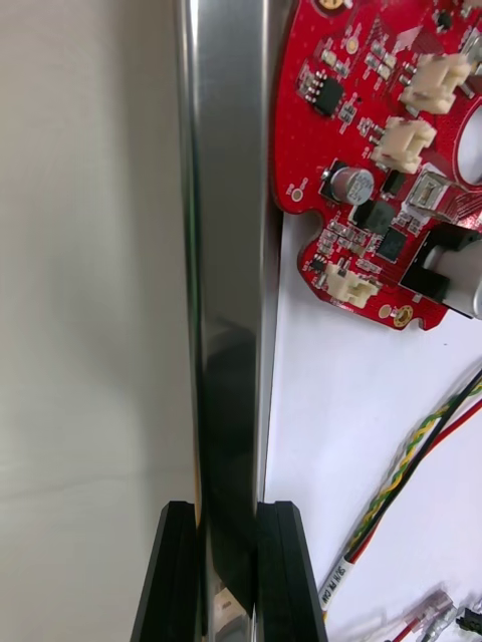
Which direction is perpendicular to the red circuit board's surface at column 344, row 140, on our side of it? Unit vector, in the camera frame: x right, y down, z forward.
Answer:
[0.27, 0.37, -0.89]
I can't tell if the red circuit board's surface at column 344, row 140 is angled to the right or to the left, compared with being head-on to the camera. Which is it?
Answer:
Right.
